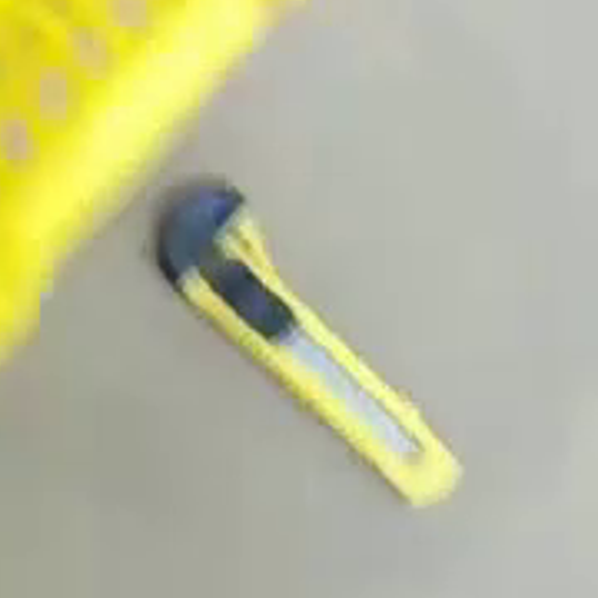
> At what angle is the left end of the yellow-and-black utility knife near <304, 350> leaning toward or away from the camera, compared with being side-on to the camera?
26 deg toward the camera.
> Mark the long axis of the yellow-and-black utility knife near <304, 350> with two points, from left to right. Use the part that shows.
<158, 211> and <444, 495>
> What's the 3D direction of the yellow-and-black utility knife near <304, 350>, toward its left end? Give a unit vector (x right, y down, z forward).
x=-0.66, y=-0.63, z=-0.40
